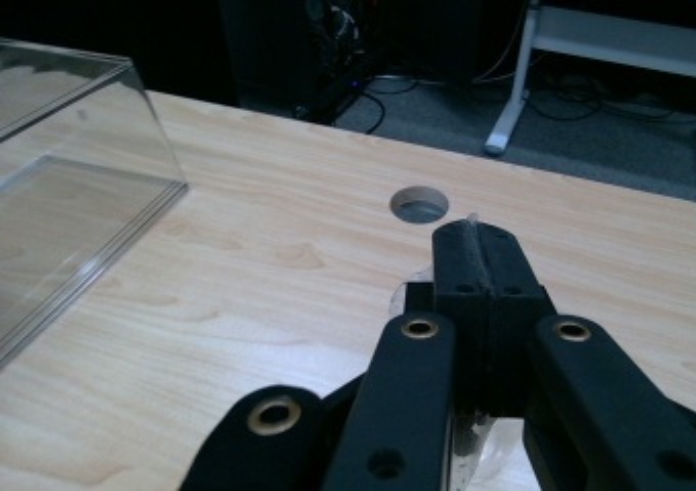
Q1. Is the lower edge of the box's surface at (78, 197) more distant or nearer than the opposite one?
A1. More distant

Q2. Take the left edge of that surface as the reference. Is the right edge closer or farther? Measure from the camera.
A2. Farther

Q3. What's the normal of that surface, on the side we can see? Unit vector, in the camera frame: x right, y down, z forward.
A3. (0.92, 0.19, -0.33)

